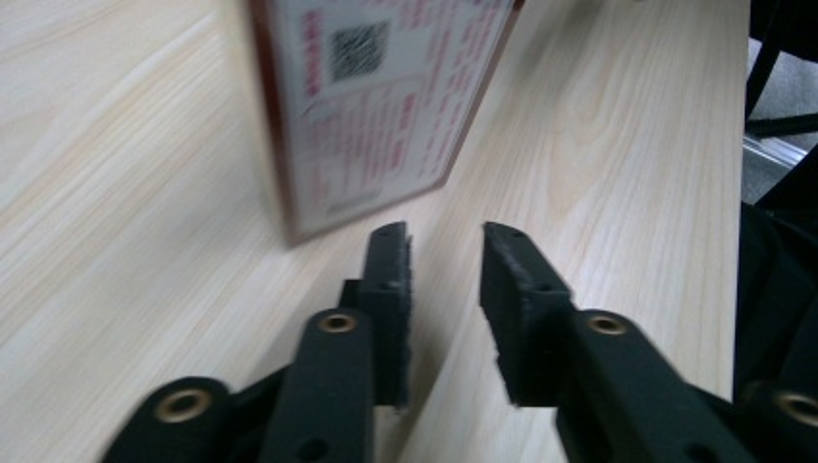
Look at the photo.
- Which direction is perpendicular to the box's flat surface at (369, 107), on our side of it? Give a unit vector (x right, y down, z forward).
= (0.48, 0.78, -0.40)
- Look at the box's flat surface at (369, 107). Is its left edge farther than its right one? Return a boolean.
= false
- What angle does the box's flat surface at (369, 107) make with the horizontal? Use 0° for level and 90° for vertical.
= 86°
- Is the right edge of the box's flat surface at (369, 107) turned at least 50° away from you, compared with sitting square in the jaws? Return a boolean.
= false
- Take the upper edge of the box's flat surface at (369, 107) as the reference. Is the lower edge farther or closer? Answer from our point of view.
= farther
